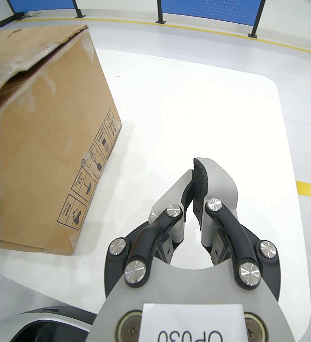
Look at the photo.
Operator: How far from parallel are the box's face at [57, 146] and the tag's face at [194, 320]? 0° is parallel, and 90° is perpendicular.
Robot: 84 deg
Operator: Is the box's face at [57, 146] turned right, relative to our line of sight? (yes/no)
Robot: yes
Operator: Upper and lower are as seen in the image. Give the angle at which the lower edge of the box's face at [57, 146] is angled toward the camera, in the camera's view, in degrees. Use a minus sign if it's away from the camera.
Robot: -6
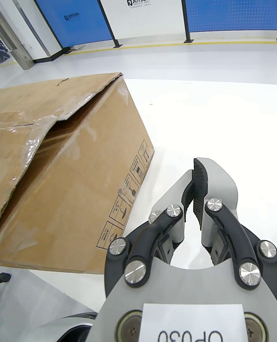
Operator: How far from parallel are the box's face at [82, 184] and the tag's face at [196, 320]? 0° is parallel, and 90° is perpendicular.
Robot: 87 deg
